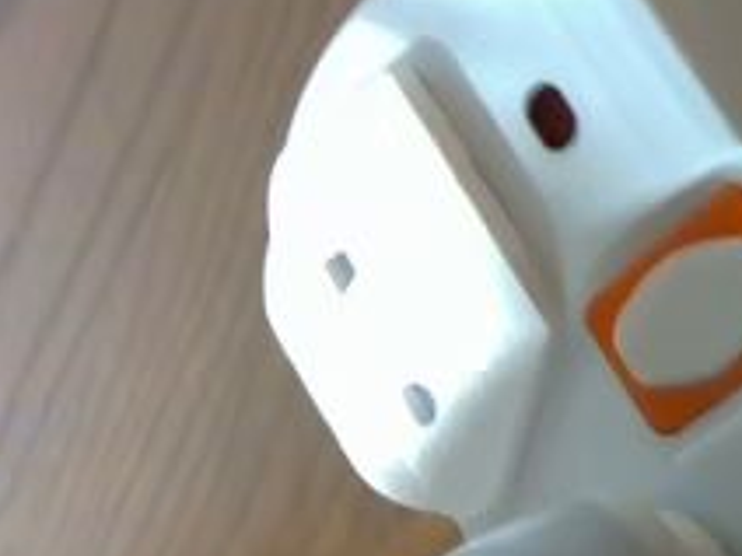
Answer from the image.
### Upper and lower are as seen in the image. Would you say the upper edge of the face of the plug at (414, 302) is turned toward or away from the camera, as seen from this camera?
Toward the camera.

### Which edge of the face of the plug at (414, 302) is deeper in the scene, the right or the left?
The left edge.

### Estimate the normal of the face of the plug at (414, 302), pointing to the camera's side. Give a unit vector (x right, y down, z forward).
(-0.85, 0.23, -0.48)

